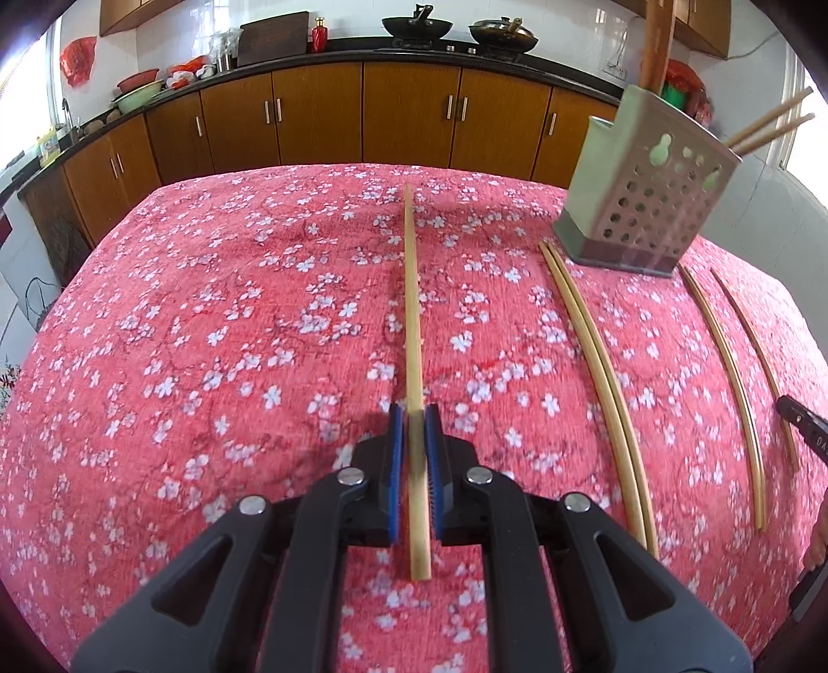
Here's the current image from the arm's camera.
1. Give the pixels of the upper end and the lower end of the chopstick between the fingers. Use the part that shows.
(x=408, y=184) and (x=420, y=580)
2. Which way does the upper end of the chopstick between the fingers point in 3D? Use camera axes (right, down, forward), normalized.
[-0.03, -0.78, 0.62]
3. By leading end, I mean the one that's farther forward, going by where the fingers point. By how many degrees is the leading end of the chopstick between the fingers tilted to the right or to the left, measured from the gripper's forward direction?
left by 1°
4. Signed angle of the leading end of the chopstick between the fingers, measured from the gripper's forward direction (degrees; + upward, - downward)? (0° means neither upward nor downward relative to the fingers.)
36
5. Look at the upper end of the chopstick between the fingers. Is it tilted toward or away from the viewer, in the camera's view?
away
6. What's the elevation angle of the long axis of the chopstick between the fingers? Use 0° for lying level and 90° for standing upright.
0°
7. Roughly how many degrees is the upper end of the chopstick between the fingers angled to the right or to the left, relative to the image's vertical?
left by 2°
